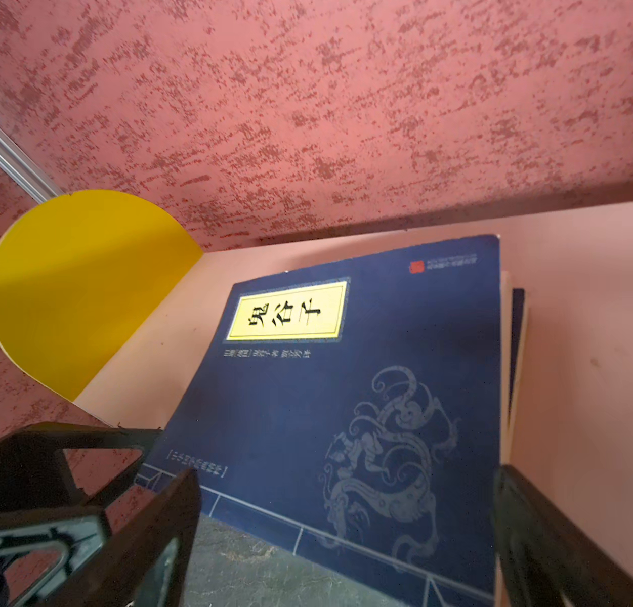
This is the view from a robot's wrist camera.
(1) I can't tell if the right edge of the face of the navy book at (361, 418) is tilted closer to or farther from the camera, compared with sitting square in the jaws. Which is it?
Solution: Closer to the camera.
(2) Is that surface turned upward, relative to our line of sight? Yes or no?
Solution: Yes.
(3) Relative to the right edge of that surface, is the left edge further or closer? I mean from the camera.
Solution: Further.
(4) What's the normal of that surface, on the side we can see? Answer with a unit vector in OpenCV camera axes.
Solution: [-0.56, -0.53, -0.64]
